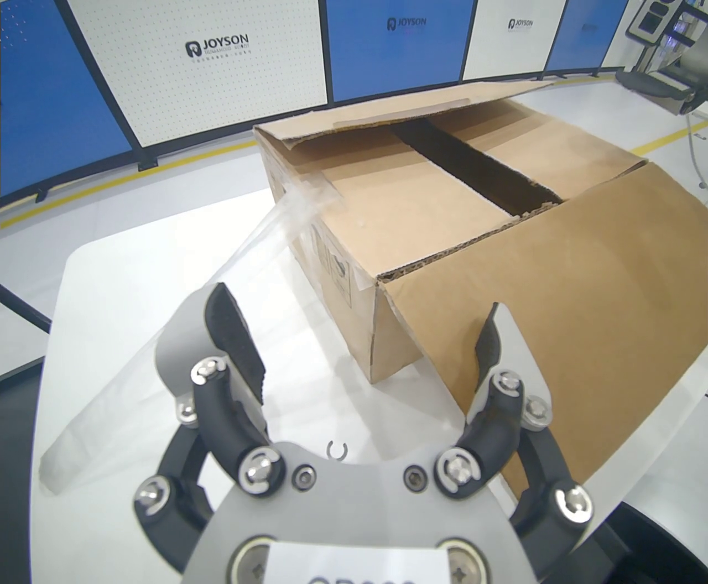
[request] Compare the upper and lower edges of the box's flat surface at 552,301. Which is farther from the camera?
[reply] The upper edge.
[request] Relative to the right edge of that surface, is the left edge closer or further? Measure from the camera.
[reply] Closer.
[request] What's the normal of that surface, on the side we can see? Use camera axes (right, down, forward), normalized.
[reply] (0.08, -0.41, -0.91)
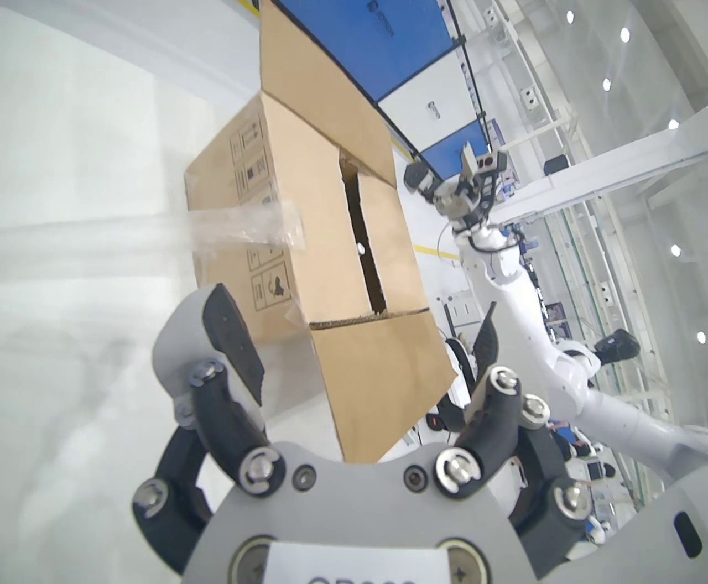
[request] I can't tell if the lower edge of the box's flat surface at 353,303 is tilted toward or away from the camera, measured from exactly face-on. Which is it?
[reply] Toward the camera.
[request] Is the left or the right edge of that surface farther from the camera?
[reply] The right edge.
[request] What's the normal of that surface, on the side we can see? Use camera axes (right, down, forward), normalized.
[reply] (0.80, -0.28, -0.54)
